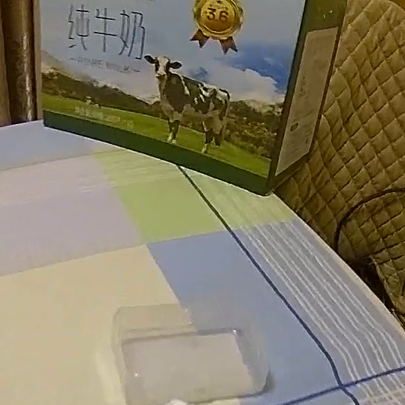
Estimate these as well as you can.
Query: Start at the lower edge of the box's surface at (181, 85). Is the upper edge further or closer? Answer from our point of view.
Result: Closer
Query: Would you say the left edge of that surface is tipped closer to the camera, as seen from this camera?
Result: Nope
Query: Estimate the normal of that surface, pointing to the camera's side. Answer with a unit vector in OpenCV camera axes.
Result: x=-0.48, y=0.38, z=-0.79
